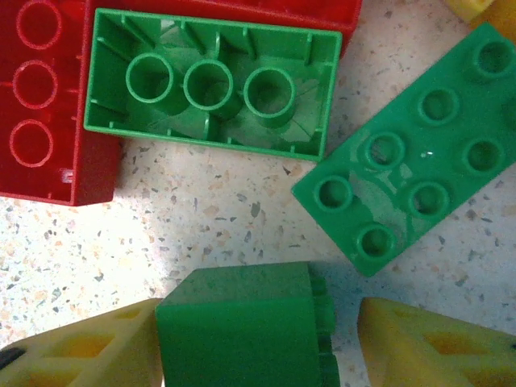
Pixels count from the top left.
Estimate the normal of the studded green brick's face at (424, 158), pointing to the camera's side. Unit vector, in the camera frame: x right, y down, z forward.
[-0.11, 0.05, -0.99]
